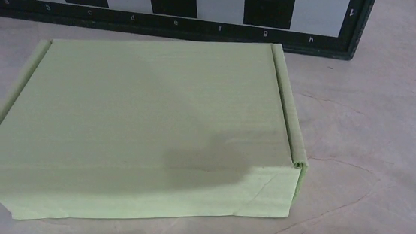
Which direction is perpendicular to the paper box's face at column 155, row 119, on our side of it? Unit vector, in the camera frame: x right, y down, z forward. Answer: (-0.03, -0.72, -0.69)
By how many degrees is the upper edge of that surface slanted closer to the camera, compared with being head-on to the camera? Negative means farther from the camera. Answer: -46
